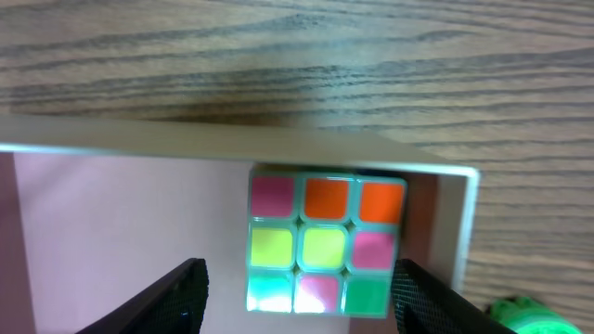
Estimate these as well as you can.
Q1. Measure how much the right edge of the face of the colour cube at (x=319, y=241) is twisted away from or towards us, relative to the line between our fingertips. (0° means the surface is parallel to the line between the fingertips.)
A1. 0 degrees

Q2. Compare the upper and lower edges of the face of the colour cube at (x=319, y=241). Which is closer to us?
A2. upper

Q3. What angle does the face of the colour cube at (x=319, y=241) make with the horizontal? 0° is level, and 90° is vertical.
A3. 2 degrees

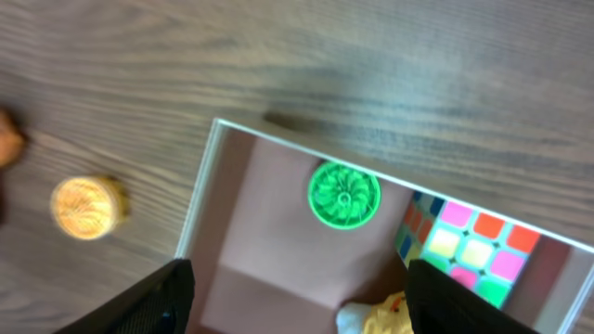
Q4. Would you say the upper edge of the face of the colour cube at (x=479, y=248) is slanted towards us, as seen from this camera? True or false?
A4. true

